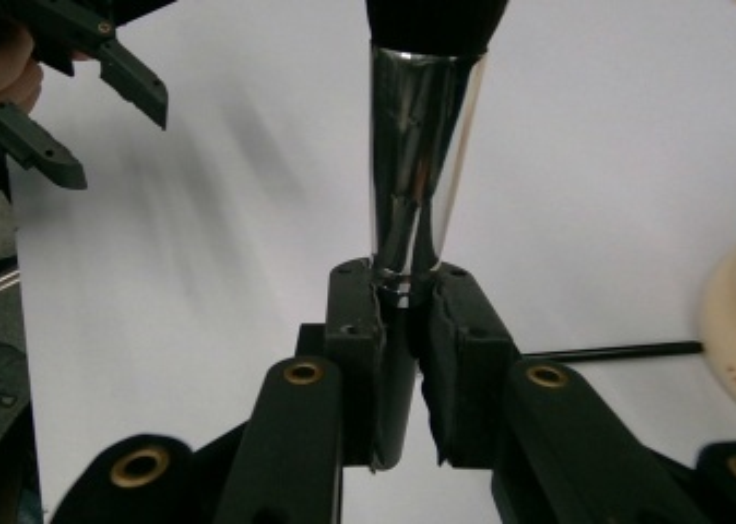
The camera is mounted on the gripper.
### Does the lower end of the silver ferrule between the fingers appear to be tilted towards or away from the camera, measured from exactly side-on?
away

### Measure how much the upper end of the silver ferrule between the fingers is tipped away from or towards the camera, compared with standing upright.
away by 18°

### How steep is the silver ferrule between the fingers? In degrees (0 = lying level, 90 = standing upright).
69°

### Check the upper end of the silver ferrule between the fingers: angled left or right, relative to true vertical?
right

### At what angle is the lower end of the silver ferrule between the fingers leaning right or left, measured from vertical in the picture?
left by 6°

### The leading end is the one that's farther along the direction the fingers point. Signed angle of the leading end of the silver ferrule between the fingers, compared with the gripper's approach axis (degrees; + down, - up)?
68

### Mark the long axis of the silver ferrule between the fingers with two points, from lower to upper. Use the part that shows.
column 402, row 307 and column 427, row 49

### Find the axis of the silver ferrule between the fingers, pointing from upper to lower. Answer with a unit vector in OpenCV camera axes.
[-0.02, 0.76, 0.64]

